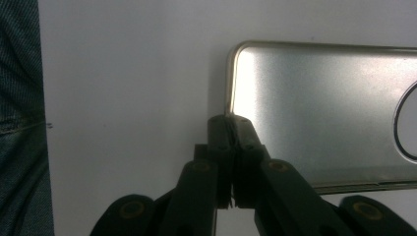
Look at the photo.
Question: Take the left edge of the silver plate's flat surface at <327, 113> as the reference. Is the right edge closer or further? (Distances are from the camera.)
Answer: Further

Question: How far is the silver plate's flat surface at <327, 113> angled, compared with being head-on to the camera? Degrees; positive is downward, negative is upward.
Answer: 11

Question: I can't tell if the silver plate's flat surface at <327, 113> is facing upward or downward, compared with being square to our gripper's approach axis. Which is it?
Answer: Up

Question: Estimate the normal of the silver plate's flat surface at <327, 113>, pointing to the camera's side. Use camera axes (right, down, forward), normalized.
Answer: [0.10, 0.17, -0.98]

